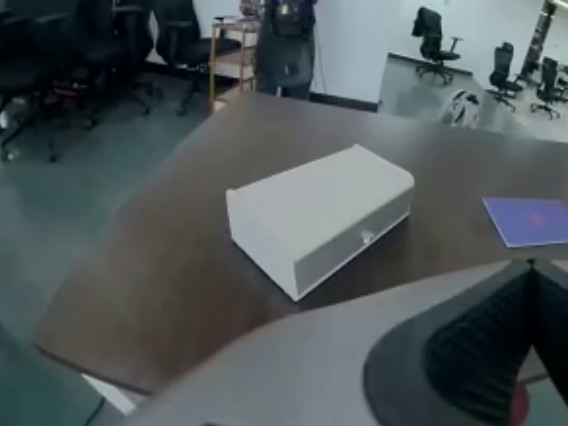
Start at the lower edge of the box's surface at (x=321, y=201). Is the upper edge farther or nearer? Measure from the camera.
farther
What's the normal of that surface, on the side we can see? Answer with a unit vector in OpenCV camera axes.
[-0.02, -0.74, -0.67]
